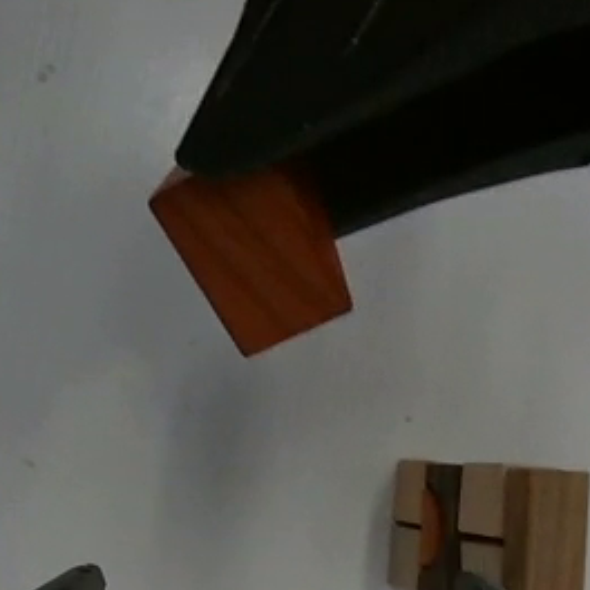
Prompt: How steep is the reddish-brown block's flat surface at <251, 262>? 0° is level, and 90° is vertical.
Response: 38 deg

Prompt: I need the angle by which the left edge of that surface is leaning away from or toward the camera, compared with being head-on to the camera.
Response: 8 deg away from the camera

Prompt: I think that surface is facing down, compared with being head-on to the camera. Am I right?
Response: yes

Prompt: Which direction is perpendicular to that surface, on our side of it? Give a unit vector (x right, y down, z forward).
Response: x=-0.09, y=0.33, z=-0.94

